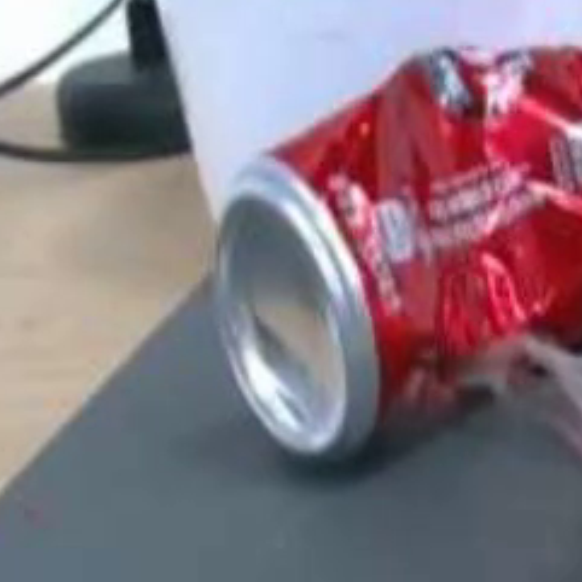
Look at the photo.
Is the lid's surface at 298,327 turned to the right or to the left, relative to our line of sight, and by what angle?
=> 53 degrees left
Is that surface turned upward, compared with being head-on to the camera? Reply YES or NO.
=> NO
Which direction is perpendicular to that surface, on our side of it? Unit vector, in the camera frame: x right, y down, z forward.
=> (-0.76, 0.31, -0.57)
